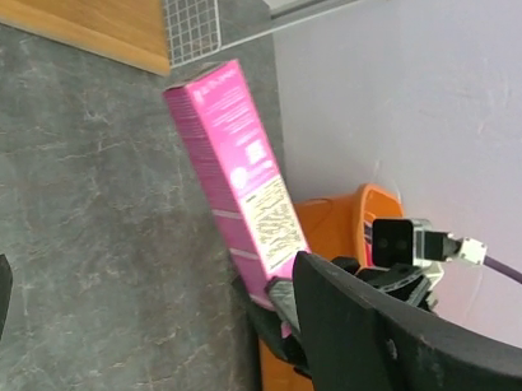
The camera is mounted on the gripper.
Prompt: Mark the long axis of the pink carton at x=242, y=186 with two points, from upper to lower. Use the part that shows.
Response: x=198, y=69 and x=285, y=304

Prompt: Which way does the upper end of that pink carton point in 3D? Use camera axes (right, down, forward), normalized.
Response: [-0.31, -0.87, -0.38]

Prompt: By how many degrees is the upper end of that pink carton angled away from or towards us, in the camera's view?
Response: 22° towards

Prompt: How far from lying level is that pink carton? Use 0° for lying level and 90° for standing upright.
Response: 0°

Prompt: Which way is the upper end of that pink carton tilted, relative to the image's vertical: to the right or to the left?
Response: left

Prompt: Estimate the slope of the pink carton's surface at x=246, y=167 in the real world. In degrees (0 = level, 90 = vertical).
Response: 28°

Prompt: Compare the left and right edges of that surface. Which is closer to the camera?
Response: left

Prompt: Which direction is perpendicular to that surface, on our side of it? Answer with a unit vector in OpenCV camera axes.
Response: [0.64, 0.09, -0.76]

